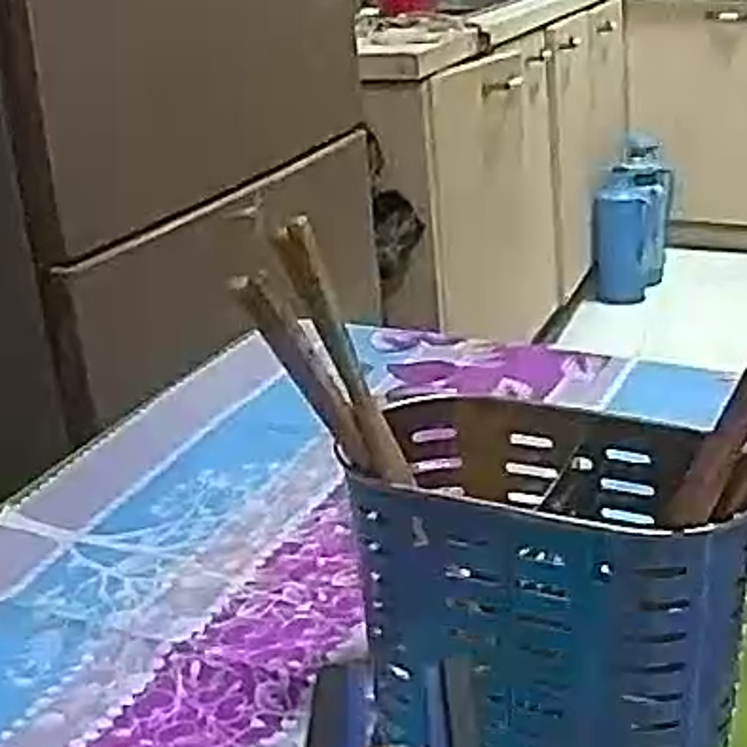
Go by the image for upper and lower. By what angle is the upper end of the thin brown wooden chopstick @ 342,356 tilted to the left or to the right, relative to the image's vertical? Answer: 23 degrees left.
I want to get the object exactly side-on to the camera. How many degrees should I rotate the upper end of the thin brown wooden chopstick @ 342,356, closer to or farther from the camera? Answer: Turn it 29 degrees farther from the camera.
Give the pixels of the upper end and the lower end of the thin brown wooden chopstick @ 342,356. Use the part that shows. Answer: 284,221 and 401,492
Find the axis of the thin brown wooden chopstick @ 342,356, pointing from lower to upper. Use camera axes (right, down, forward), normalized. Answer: (-0.33, -0.80, -0.50)
